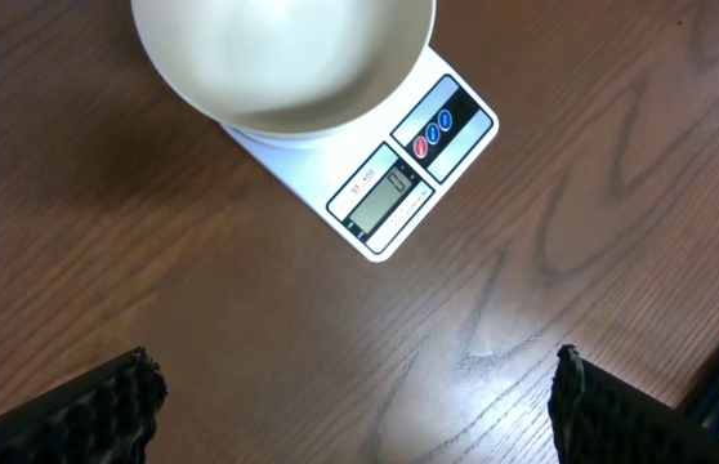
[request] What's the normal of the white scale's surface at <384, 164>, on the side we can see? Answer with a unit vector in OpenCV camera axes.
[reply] [0.16, 0.01, -0.99]
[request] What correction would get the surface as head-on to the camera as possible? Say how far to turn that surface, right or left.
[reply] Turn it 13 deg left
